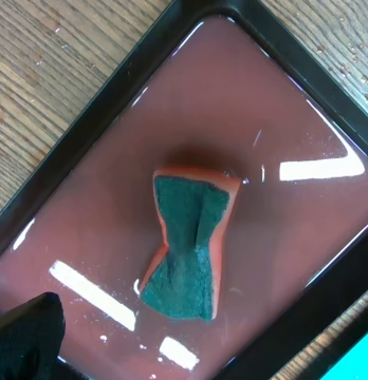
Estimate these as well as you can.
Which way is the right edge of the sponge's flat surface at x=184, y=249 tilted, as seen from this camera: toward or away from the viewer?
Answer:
toward
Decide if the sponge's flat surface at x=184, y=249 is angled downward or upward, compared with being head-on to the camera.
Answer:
down
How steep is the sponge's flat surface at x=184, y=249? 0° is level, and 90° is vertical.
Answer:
4 degrees
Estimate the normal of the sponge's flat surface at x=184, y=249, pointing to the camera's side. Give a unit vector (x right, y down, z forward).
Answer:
x=-0.14, y=0.25, z=-0.96
